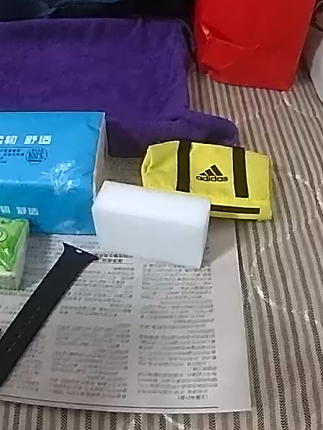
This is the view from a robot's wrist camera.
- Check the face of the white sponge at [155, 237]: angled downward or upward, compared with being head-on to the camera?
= Downward
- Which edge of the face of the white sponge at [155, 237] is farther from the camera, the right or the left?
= The left edge
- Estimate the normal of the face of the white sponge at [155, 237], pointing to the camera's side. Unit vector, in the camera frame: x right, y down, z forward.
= (-0.22, 0.70, -0.68)
